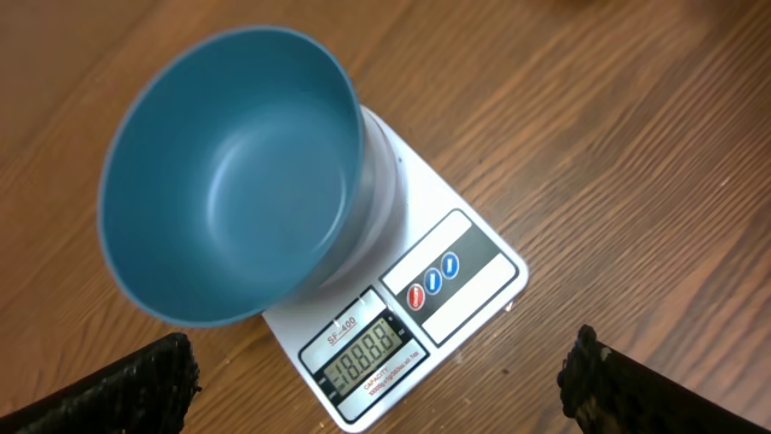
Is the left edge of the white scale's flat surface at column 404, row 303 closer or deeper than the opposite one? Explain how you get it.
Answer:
Normal (right, down, forward): [-0.24, -0.18, -0.95]
Result: Deeper
